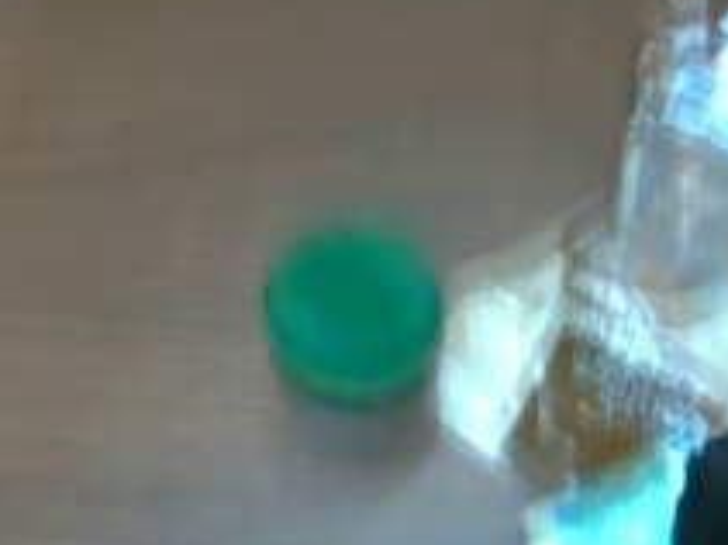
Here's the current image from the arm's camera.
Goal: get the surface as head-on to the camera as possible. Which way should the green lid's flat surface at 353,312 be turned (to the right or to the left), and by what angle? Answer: turn it 3 degrees right
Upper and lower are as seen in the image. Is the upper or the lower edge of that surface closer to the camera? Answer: lower
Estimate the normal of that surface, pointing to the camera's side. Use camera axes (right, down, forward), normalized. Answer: [-0.05, -0.35, -0.93]
